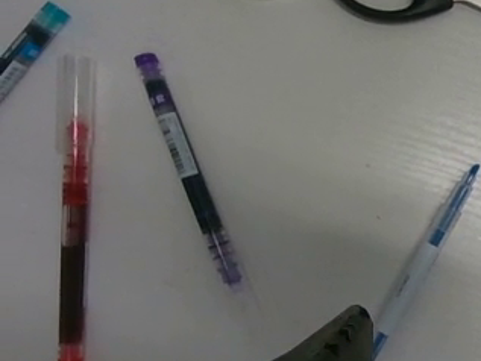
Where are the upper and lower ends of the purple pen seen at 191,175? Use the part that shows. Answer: 143,54 and 235,287
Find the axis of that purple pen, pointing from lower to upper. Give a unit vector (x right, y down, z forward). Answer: (-0.33, -0.94, 0.09)
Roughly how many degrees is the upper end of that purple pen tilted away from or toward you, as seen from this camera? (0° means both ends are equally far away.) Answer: away from me by 7 deg
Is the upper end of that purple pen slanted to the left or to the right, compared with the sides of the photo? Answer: to the left
